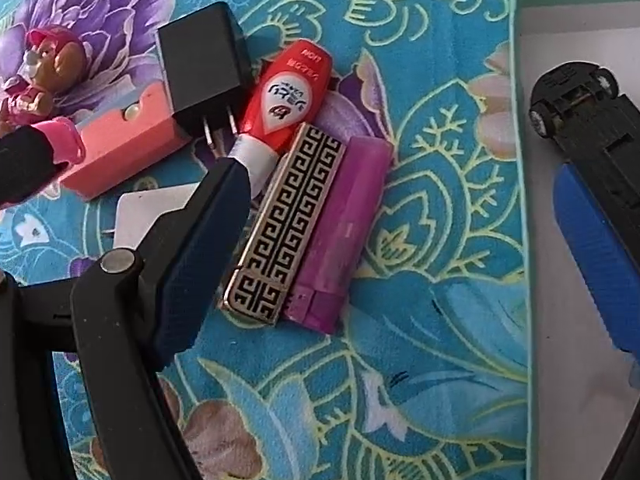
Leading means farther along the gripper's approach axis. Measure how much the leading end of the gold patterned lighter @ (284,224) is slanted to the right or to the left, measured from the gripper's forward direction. right by 19°
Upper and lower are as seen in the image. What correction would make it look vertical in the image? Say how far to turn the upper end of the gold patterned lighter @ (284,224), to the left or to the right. turn it left by 22°
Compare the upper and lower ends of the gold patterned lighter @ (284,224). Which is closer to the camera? lower
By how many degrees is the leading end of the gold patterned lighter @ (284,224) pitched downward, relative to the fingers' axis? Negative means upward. -35
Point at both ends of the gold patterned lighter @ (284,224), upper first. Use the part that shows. (323,130) and (246,318)
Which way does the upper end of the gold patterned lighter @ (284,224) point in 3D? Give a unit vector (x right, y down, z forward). [0.35, -0.91, 0.21]
